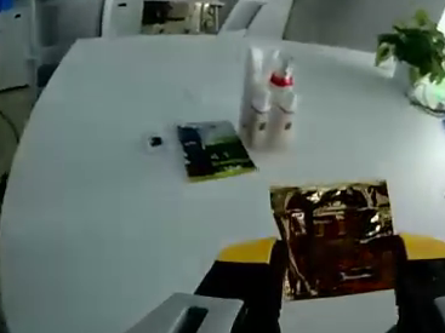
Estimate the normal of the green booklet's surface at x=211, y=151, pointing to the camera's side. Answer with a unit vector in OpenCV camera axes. x=0.05, y=-0.74, z=-0.67
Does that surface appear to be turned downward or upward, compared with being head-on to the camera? Upward.
